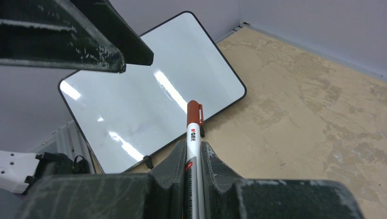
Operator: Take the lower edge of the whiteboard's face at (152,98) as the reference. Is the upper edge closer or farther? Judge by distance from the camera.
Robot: Farther.
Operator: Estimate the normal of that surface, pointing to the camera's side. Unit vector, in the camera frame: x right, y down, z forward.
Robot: x=0.01, y=-0.19, z=-0.98
